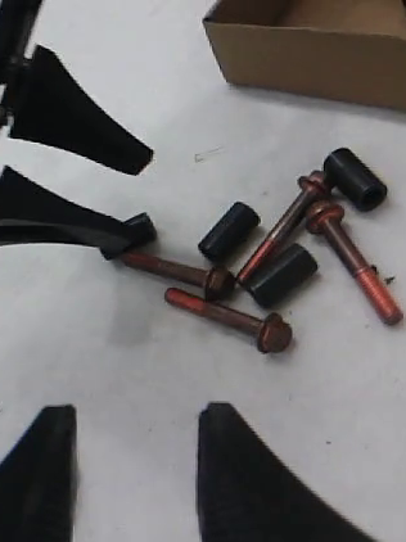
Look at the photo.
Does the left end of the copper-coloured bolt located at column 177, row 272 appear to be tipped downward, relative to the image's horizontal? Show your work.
Ends: left column 120, row 255; right column 234, row 289
Result: No
